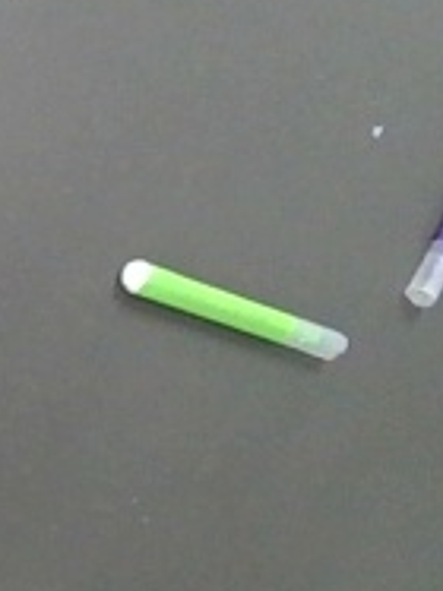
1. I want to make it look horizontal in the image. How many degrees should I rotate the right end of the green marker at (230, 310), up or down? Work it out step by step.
Ends: right (344, 350); left (121, 273)
Result: turn it 19° up
